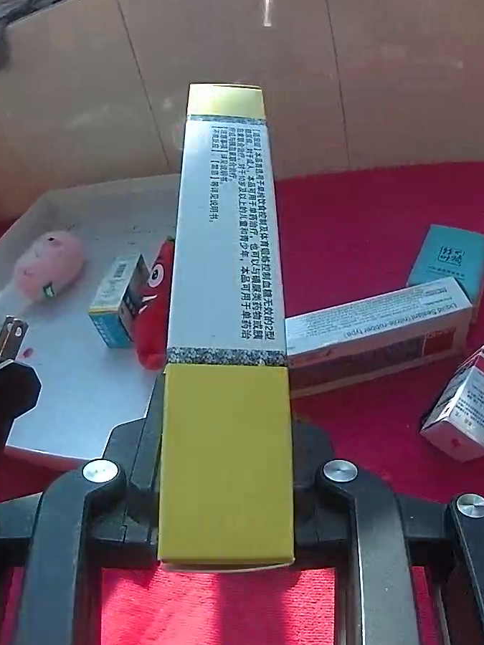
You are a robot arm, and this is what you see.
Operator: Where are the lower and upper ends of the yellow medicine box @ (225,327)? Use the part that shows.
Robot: (224,571) and (224,83)
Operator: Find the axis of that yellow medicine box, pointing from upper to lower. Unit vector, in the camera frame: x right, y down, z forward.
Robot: [0.02, 0.89, -0.45]
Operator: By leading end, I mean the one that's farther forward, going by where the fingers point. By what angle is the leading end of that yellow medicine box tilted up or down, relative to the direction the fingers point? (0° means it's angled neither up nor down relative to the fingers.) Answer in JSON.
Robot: {"direction": "up", "degrees": 44}
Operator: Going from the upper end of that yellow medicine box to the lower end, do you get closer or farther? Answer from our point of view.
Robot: closer
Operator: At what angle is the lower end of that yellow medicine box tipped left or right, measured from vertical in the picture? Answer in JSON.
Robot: {"direction": "none", "degrees": 0}
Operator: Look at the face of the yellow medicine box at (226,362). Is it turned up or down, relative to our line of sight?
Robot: up
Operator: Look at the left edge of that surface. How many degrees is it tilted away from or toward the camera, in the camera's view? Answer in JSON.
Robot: {"direction": "toward", "degrees": 1}
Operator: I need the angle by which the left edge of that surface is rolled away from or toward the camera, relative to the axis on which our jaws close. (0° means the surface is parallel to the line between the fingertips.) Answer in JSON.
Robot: {"direction": "away", "degrees": 1}
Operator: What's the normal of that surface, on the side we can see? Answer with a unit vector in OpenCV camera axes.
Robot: [0.05, -0.45, -0.89]
